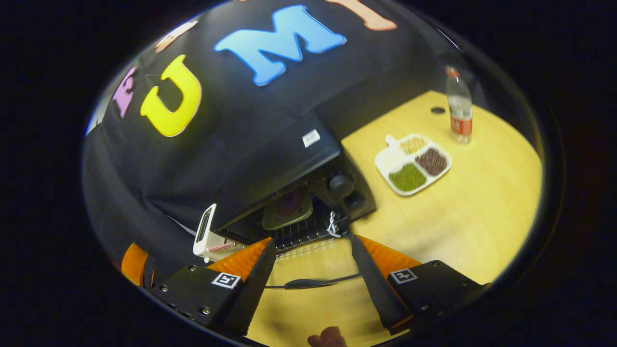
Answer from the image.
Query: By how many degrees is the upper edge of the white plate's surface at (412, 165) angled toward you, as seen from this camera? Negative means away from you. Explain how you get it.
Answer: Normal (right, down, forward): [-0.57, -0.57, -0.60]
Result: -38
